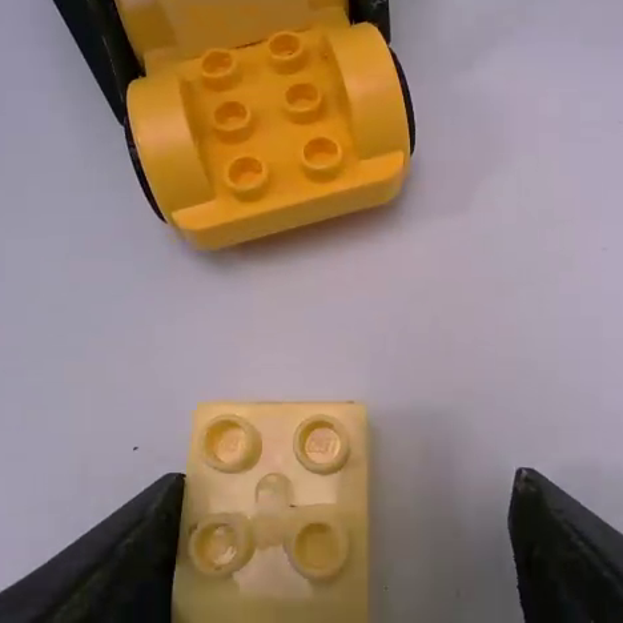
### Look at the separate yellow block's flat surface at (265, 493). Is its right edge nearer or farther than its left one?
nearer

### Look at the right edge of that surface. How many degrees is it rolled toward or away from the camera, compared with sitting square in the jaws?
toward the camera by 2°

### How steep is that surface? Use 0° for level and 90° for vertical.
0°

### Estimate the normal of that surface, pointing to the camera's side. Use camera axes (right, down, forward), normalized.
x=-0.11, y=-0.37, z=-0.92

